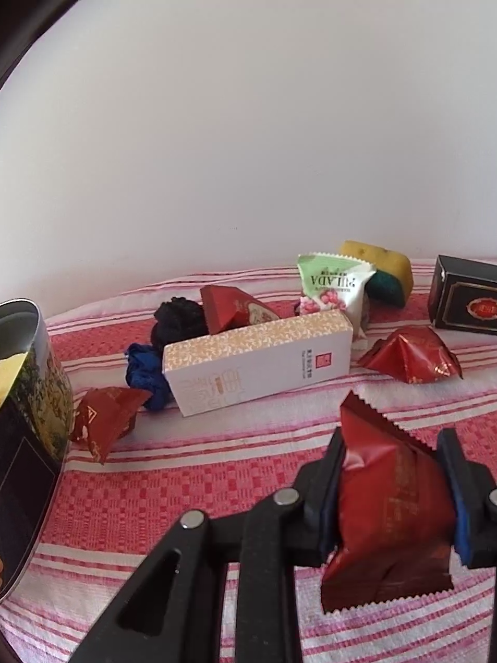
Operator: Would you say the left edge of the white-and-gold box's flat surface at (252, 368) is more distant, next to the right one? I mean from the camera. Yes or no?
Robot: No
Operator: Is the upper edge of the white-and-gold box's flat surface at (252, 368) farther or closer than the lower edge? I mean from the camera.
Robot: Closer
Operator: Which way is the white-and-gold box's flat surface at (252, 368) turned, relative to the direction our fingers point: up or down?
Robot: Down
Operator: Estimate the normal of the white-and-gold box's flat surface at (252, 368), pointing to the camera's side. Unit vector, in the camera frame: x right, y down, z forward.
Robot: (0.16, 0.53, -0.83)
